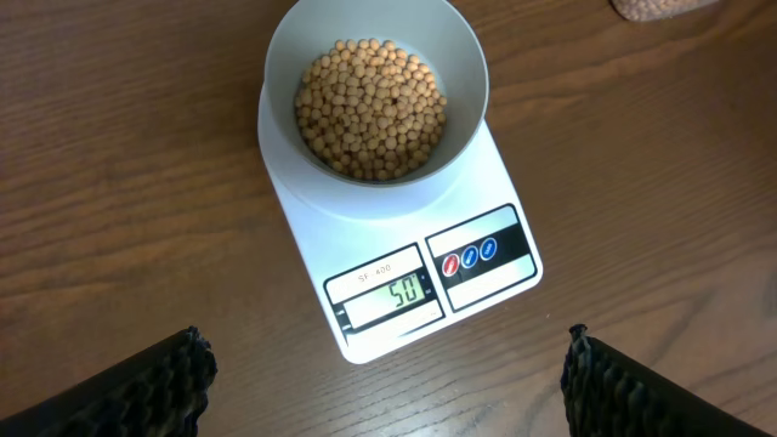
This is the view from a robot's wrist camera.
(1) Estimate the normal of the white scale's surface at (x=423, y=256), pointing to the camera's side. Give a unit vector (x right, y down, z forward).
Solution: x=0.14, y=-0.01, z=-0.99
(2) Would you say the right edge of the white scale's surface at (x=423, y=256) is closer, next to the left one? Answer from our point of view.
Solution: no
